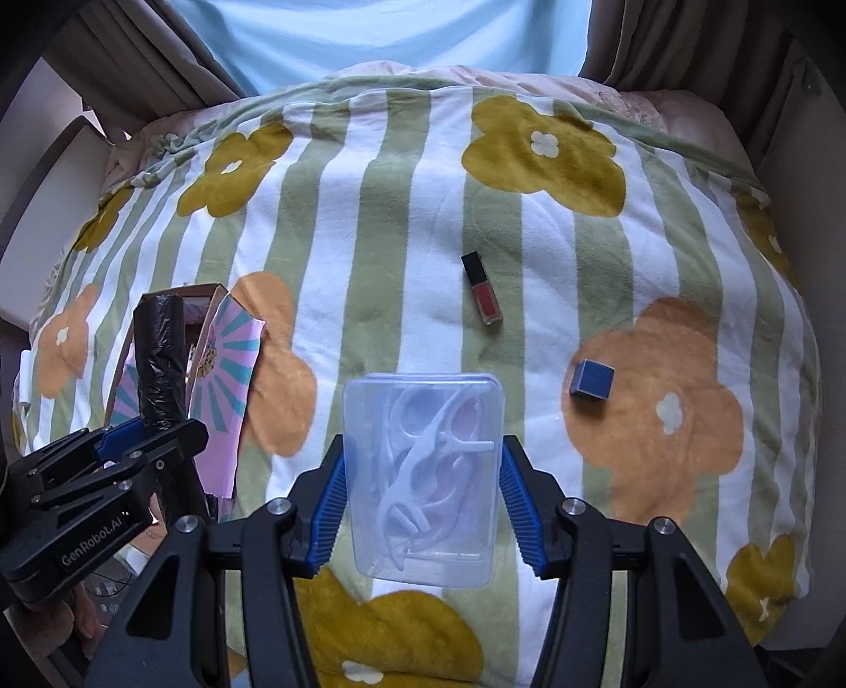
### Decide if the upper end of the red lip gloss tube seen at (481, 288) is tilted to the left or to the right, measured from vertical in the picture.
left

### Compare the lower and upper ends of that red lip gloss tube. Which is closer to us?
lower

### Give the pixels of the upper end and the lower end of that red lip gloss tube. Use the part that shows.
(468, 253) and (494, 322)

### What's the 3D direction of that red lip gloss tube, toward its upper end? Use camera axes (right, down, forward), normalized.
(-0.29, -0.94, 0.19)

